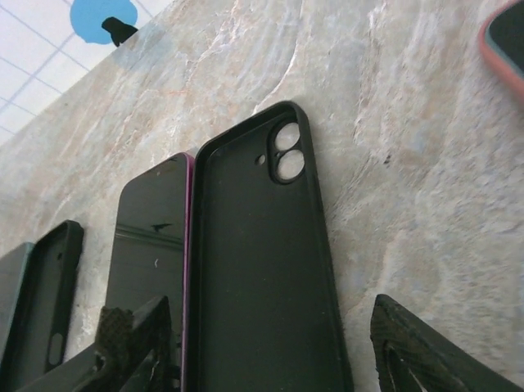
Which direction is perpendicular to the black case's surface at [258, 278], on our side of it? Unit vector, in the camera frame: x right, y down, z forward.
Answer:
[-0.55, -0.37, -0.75]
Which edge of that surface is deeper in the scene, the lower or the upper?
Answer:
Upper
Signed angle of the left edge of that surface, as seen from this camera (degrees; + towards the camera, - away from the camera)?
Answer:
-35
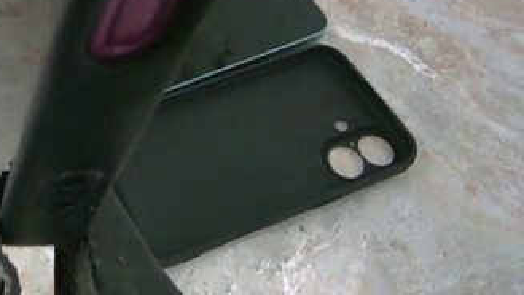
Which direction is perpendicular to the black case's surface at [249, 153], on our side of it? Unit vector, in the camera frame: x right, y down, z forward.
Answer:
[0.28, -0.40, -0.87]
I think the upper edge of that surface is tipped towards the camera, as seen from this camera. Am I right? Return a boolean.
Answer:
False
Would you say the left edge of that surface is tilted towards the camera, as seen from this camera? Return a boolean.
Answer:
True
